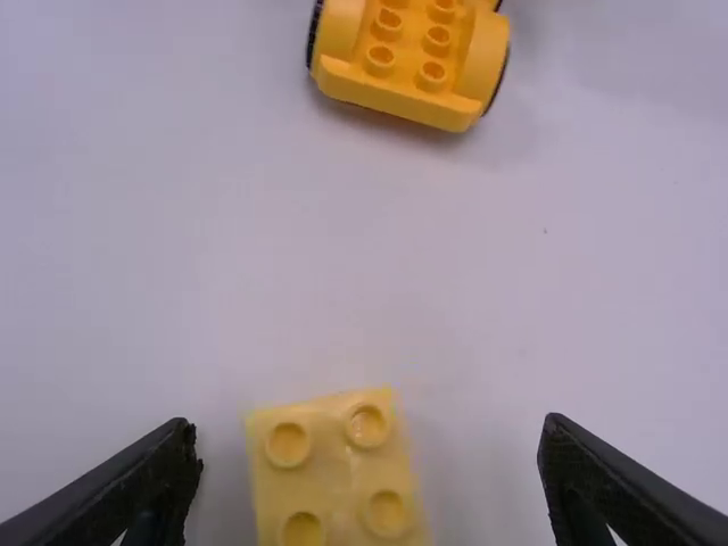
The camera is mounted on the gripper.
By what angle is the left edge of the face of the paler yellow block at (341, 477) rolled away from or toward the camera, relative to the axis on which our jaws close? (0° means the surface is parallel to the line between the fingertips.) 15° toward the camera
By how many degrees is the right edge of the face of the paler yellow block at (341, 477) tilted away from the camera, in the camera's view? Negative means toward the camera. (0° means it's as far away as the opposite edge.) 11
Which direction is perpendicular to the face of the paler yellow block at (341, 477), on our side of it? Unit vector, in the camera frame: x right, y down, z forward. (0.24, -0.38, -0.90)
